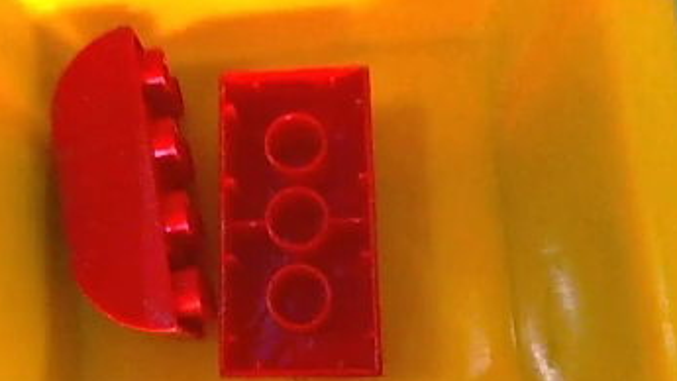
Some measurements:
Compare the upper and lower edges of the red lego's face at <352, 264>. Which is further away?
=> upper
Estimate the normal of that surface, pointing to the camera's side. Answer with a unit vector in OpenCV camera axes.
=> [-0.01, -0.25, -0.97]
